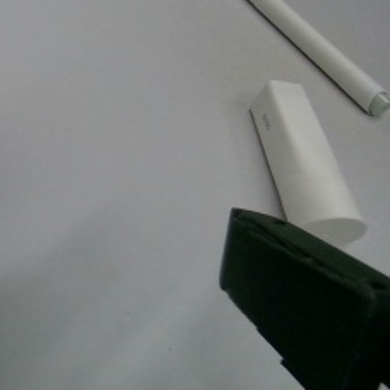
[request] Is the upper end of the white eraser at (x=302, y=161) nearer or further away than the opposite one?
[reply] further away
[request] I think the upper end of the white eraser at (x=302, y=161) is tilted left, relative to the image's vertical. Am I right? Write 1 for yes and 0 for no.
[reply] 1
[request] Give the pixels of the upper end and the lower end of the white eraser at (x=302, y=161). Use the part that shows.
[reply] (x=271, y=81) and (x=335, y=245)
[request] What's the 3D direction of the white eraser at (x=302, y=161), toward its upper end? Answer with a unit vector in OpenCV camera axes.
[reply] (-0.11, -0.79, 0.60)
